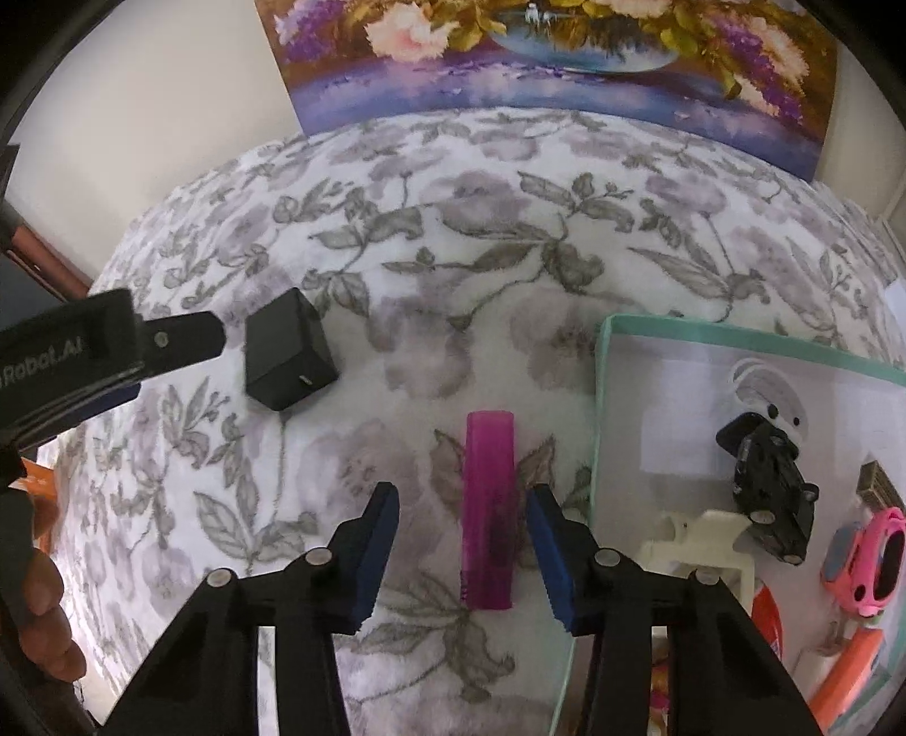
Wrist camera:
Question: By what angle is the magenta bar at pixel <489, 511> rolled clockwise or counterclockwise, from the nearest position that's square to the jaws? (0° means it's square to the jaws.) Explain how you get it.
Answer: Ends: upper <490, 410>; lower <486, 610>
Axis, lower to upper (right, down, forward): [0.04, -0.92, 0.40]
Fingers: [0.02, -0.17, 0.99]
Result: Clockwise by 2 degrees

